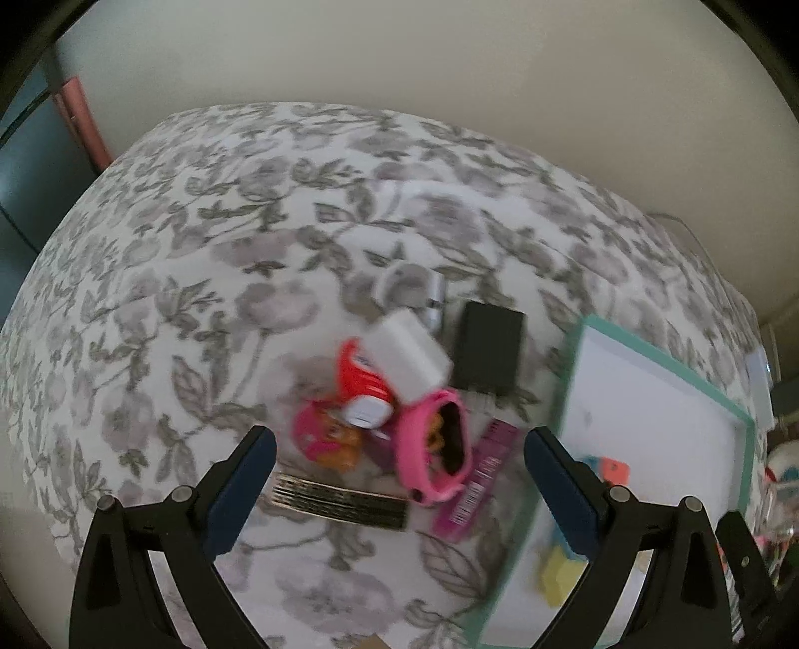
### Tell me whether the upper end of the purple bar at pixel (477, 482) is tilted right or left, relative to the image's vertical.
Right

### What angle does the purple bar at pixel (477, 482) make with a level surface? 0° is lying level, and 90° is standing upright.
0 degrees

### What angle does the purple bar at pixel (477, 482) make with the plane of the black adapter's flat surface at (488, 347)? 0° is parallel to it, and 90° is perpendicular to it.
5 degrees

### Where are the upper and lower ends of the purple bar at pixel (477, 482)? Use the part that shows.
(507, 422) and (444, 540)

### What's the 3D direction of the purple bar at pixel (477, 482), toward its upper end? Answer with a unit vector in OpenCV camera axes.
[0.50, -0.77, 0.39]

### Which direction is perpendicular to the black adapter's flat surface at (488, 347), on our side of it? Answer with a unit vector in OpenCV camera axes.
[0.01, -0.36, -0.93]

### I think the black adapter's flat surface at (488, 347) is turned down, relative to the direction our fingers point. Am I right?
No

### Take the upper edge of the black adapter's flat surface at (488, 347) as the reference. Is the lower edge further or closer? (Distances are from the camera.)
Closer

